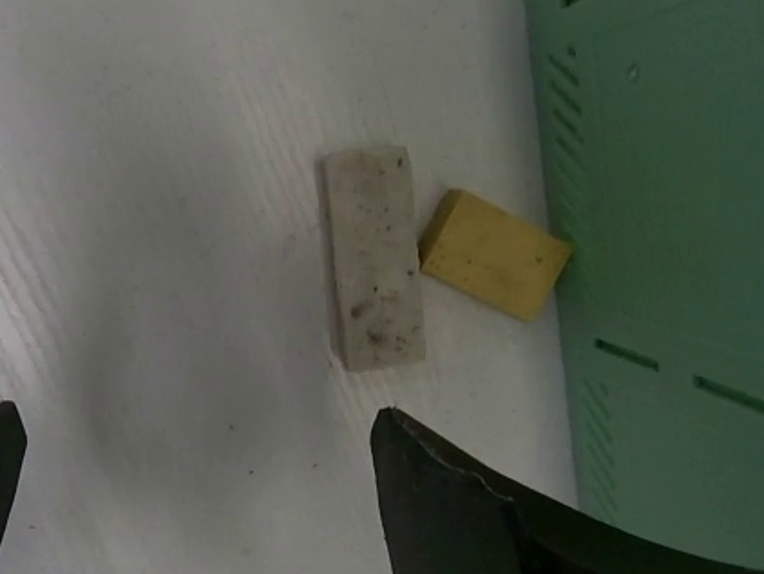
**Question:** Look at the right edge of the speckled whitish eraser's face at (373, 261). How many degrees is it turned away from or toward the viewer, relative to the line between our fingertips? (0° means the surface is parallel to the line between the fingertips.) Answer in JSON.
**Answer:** {"direction": "none", "degrees": 0}

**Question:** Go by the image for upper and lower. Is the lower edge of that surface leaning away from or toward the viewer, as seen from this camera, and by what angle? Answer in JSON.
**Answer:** {"direction": "away", "degrees": 6}

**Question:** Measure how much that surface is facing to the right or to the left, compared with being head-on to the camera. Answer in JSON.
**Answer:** {"direction": "right", "degrees": 12}

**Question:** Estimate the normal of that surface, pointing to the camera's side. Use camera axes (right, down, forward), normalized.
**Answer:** x=0.21, y=0.14, z=-0.97

